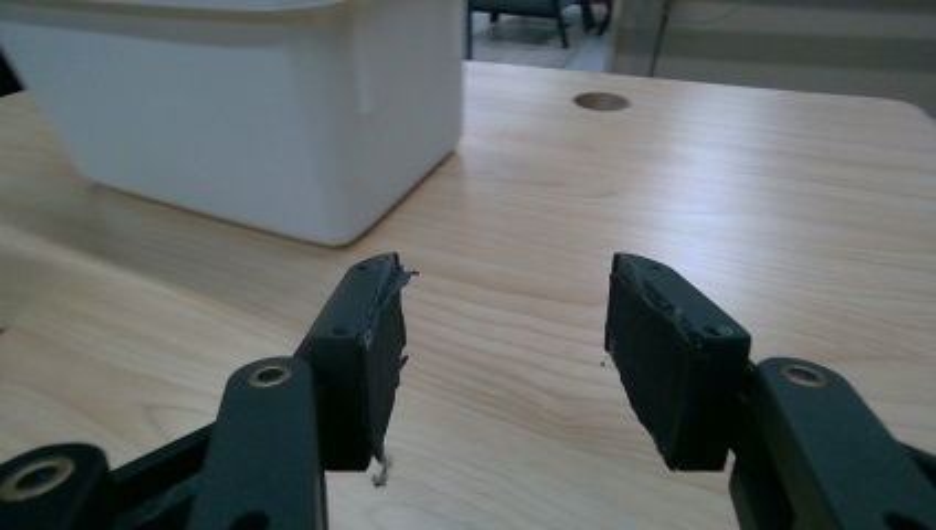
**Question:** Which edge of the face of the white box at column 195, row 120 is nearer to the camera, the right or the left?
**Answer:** right

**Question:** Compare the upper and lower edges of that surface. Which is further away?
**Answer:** lower

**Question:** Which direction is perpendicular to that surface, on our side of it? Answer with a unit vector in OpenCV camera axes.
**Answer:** x=-0.39, y=0.62, z=-0.68

